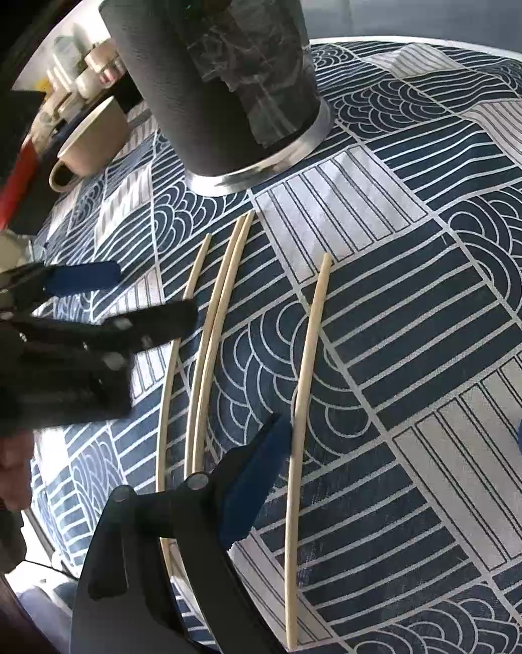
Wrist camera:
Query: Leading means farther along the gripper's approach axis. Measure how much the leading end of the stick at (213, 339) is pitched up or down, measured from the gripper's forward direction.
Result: 58 deg up
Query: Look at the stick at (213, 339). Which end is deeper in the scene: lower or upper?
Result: upper
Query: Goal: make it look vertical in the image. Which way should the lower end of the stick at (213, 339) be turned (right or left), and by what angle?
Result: turn it 12 deg right
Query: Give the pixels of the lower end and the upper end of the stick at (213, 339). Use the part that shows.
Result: (197, 473) and (252, 209)
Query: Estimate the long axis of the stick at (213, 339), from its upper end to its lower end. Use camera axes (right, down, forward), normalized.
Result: (-0.20, 0.95, -0.25)
